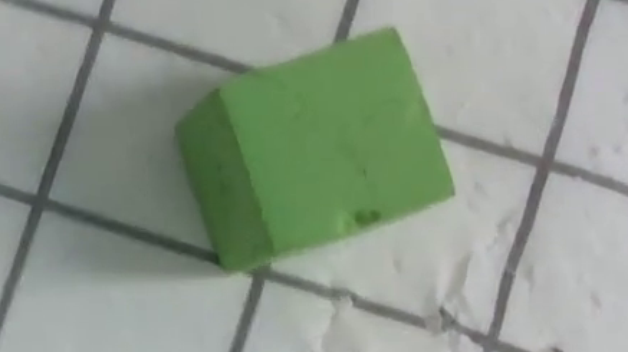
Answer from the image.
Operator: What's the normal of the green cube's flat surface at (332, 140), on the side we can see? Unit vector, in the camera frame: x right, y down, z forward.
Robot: x=0.31, y=-0.21, z=-0.93
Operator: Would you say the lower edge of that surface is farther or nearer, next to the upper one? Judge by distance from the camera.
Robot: Nearer.
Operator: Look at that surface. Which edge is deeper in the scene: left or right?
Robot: The right edge.
